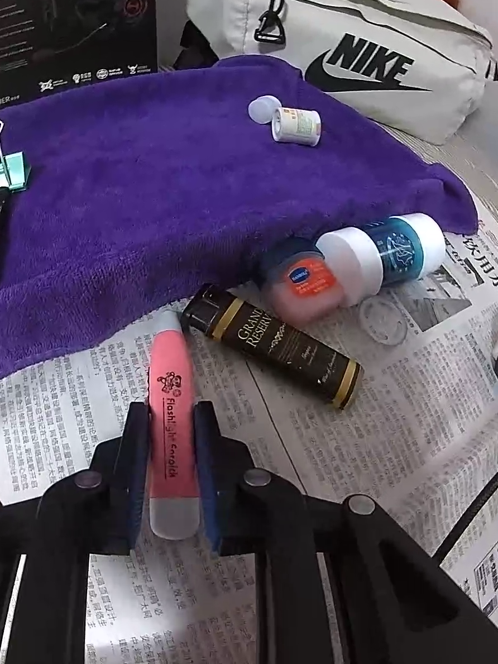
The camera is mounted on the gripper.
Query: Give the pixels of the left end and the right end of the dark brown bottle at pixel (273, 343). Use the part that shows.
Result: (191, 296) and (354, 391)
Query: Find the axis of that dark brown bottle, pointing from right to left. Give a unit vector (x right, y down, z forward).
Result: x=-0.87, y=-0.49, z=0.10
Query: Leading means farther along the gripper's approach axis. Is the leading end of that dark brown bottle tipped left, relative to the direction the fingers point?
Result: yes
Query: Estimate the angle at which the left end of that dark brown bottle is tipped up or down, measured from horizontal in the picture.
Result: 30 degrees up
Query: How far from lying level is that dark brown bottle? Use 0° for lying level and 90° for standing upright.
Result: 3 degrees
